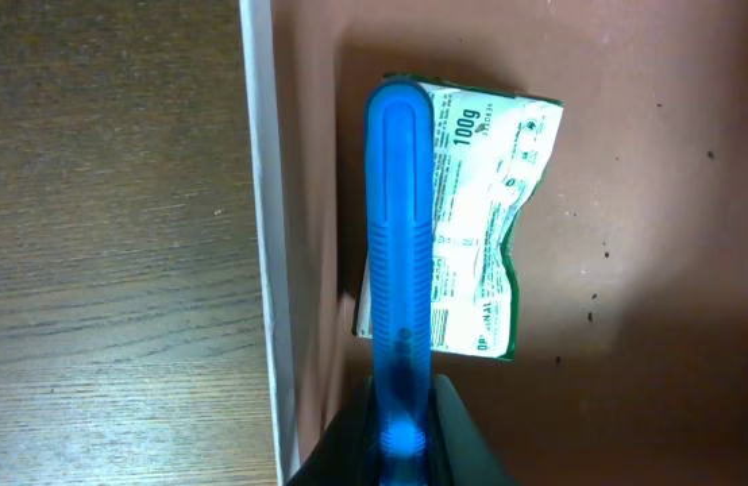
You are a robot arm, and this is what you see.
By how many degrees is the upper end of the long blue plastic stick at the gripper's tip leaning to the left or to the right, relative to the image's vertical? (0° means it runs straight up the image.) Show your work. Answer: Ends: upper (399, 80); lower (403, 484)
Result: 0°
